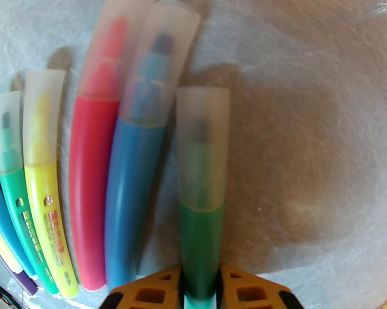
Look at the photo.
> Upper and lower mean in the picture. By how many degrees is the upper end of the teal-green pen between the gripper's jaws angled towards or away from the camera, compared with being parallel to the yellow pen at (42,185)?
Towards the camera by 5 deg.
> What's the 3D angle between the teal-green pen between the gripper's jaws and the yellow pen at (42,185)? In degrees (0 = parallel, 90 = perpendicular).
11 deg.
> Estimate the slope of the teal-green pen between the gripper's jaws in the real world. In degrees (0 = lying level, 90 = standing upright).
1 deg.
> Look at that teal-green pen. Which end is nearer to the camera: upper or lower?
The upper end.
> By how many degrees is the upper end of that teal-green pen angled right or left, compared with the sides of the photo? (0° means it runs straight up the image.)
Right by 2 deg.
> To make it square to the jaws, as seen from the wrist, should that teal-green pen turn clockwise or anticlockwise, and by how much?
Turn it anticlockwise by 2 deg.
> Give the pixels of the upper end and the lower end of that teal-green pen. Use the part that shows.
(206,87) and (197,308)
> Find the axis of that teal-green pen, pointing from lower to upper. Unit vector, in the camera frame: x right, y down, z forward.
x=0.02, y=-0.96, z=-0.29
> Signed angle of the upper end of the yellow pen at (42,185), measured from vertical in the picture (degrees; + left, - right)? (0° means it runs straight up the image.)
6
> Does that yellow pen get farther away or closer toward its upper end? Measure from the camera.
Closer.
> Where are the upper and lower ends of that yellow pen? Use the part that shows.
(49,69) and (71,297)
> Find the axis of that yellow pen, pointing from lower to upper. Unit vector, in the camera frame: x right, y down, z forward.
x=0.19, y=-0.96, z=-0.22
